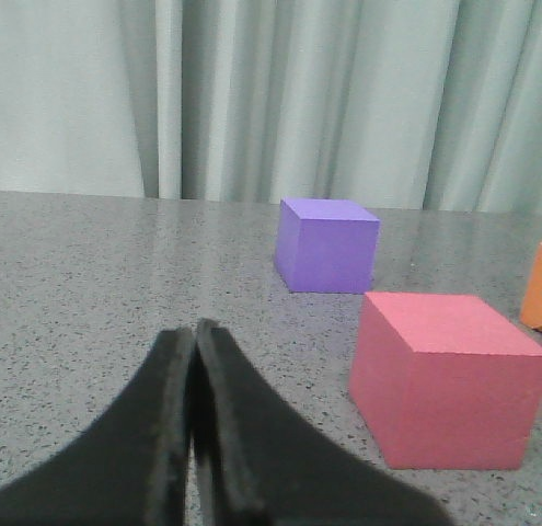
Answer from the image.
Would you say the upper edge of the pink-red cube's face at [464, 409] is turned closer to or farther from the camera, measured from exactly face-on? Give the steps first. Normal (right, down, forward): x=0.15, y=0.36, z=-0.92
Result: Closer to the camera.
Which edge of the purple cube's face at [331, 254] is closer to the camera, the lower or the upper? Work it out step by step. Normal (right, down, forward): x=0.20, y=0.37, z=-0.91
Result: The upper edge.
